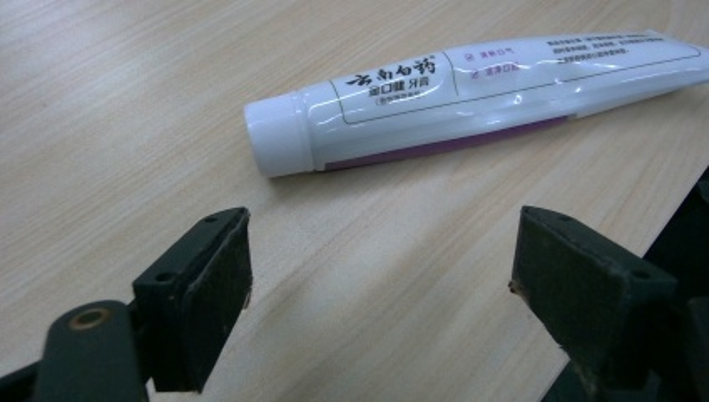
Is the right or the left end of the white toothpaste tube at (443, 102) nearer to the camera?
Left.
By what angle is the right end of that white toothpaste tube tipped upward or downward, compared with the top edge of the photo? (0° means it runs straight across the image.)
13° up.
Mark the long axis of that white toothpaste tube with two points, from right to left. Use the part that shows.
(708, 42) and (252, 145)
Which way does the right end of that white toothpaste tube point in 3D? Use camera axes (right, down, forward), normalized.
[0.95, -0.25, 0.18]
